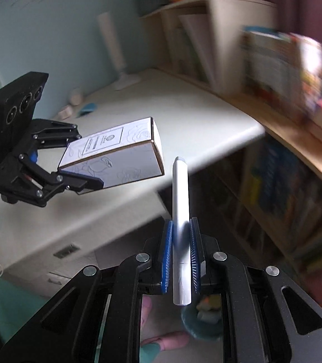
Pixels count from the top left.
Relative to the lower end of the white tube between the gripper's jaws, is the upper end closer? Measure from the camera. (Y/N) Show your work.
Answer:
Ends: upper column 179, row 157; lower column 183, row 305
Axis, lower to upper (right, down, forward): x=0.04, y=-0.86, z=0.51
Result: N
